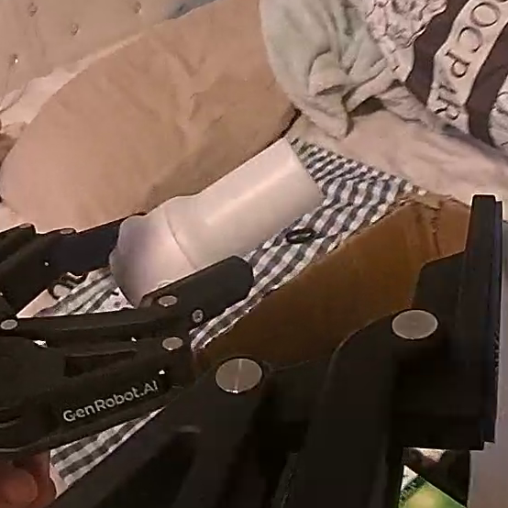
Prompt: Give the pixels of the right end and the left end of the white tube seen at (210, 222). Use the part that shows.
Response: (308, 169) and (113, 275)

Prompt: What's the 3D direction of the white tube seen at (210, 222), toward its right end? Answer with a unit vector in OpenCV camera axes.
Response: [0.87, -0.49, -0.11]

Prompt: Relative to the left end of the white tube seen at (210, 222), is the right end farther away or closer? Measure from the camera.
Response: Closer.

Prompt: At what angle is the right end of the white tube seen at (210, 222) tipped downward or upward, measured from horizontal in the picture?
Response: Up by 29 deg.

